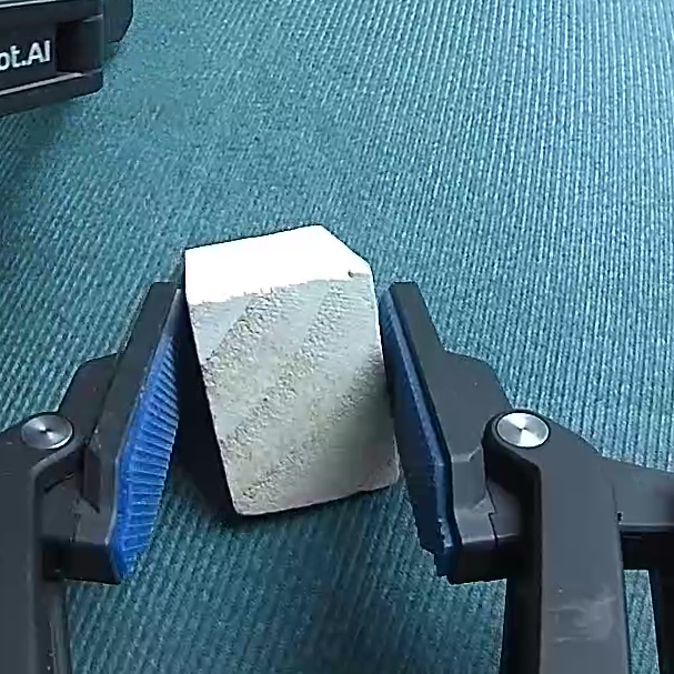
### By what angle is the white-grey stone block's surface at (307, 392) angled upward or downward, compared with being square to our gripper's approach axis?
21° up

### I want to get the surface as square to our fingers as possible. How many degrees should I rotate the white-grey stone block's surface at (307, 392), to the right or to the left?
turn it 8° left

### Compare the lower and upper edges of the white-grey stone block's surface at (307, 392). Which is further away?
lower

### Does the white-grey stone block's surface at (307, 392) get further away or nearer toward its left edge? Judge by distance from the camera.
nearer

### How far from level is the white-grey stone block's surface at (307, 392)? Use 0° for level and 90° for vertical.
37°

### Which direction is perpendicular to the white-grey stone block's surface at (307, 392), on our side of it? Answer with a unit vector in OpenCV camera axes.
(0.20, 0.20, -0.96)

